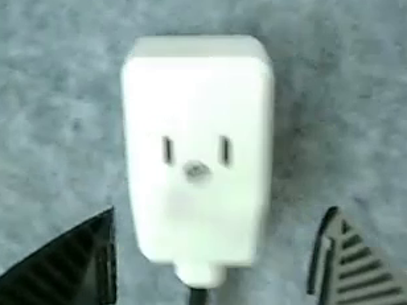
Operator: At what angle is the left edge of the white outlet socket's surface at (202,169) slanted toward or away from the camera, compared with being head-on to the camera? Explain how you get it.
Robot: Normal (right, down, forward): (-0.01, 0.49, -0.87)
Result: 0 deg
